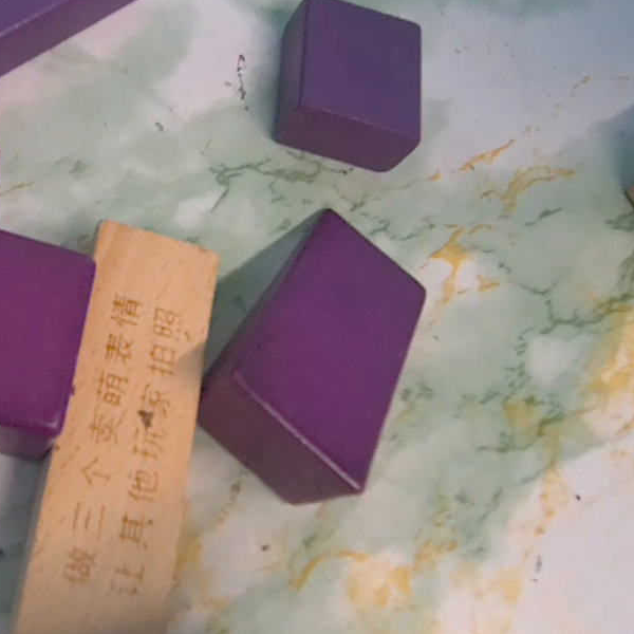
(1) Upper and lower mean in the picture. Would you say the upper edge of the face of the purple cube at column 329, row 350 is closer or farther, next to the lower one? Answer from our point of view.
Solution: farther
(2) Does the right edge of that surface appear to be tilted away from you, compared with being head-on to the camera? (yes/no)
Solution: yes
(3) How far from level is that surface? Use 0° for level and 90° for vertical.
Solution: 18 degrees
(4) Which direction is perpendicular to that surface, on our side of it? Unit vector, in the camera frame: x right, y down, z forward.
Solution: (0.57, -0.53, -0.63)
